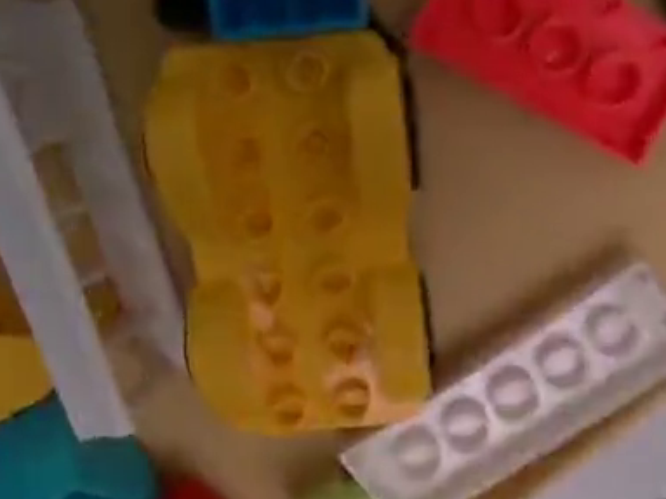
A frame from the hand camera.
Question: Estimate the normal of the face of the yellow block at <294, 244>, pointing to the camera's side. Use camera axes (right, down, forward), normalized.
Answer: [-0.11, 0.22, -0.97]

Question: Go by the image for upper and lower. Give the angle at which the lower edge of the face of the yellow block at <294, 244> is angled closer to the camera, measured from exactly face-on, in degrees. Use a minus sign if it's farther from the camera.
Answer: -12

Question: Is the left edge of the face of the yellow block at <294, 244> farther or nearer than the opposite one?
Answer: farther

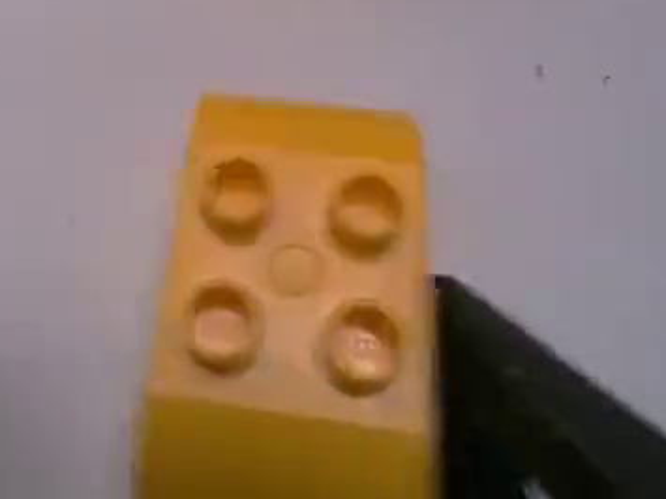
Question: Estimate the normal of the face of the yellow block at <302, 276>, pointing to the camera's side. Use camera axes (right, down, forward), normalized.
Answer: [0.12, -0.35, -0.93]

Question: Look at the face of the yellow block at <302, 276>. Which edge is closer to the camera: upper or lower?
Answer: lower

